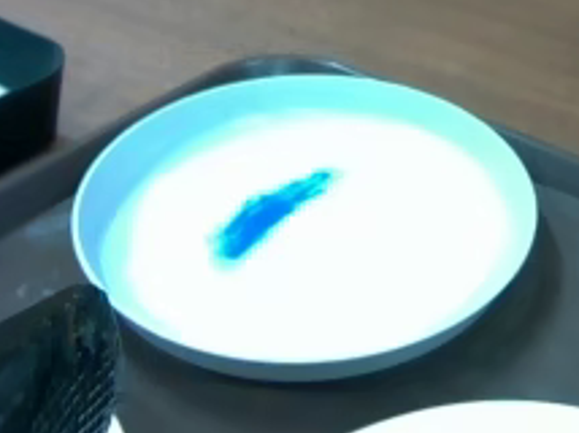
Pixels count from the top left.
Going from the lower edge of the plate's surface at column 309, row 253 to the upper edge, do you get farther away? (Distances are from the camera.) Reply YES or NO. YES
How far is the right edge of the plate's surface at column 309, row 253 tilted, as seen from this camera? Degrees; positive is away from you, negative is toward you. 0
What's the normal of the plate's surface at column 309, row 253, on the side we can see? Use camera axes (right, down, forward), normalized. (-0.01, -0.75, -0.66)
